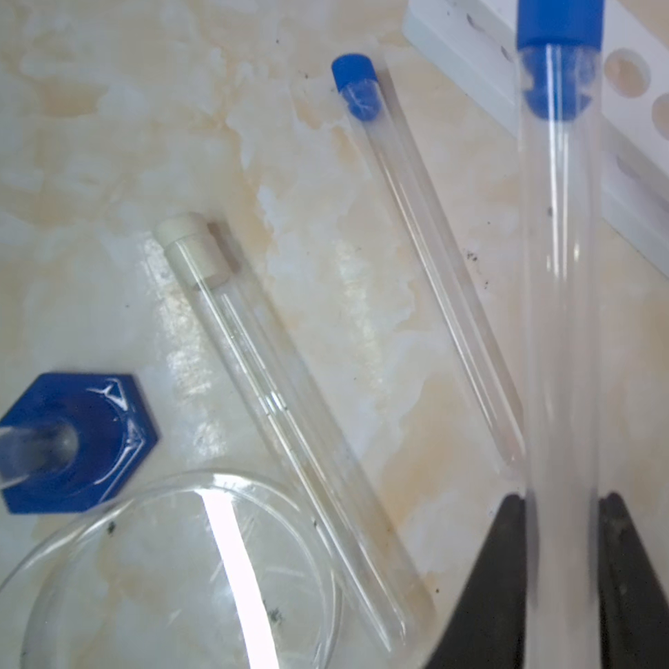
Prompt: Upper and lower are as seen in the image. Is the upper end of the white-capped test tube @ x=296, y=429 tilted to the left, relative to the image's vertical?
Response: Yes.

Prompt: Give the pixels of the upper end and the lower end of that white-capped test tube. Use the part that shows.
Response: x=172, y=218 and x=420, y=639

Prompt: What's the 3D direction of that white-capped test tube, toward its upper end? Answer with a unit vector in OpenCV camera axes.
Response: [-0.51, -0.85, 0.12]

